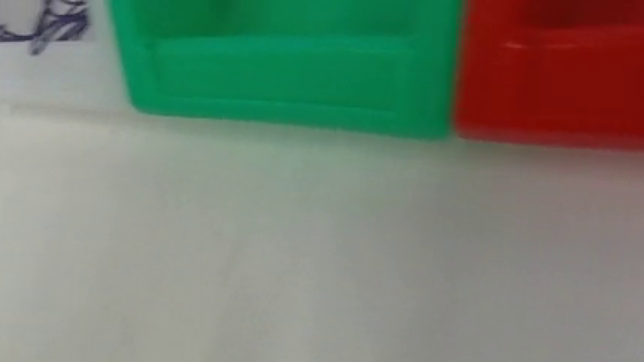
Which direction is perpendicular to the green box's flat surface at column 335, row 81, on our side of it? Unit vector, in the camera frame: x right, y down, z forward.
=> (-0.48, 0.48, -0.73)
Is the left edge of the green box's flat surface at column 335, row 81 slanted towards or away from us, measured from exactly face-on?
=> Away
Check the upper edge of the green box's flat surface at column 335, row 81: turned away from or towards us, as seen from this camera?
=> Towards
